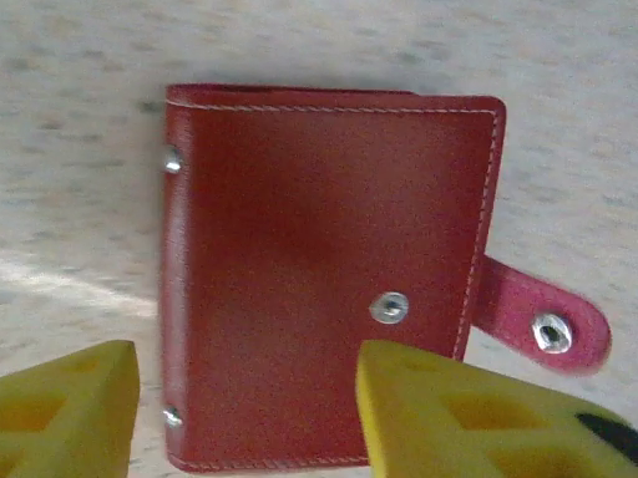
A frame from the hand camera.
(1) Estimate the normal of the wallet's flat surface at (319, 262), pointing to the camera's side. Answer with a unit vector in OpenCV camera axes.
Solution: [0.28, 0.41, -0.87]
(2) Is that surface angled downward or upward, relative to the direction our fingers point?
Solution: Up.
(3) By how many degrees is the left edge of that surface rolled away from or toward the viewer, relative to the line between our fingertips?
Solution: 8° toward.
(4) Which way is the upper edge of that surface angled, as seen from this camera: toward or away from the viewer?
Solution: Toward.
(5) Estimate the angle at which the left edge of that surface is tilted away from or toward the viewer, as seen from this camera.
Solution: 18° toward.
